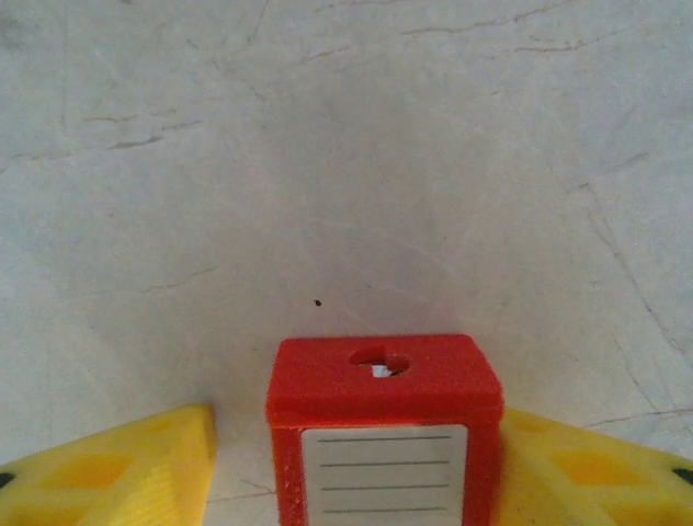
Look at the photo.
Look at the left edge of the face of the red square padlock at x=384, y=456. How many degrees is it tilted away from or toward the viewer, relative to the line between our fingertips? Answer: 0 degrees
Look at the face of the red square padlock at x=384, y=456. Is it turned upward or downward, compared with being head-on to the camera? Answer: down
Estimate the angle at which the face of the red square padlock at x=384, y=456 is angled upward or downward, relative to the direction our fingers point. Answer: 8 degrees up
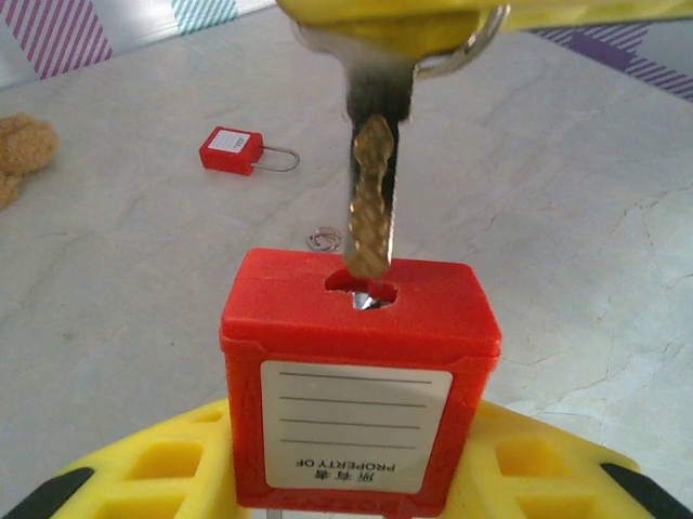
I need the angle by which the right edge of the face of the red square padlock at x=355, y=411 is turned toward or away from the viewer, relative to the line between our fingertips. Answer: 1 degree toward
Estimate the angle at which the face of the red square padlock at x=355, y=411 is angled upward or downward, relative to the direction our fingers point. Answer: 1 degree down
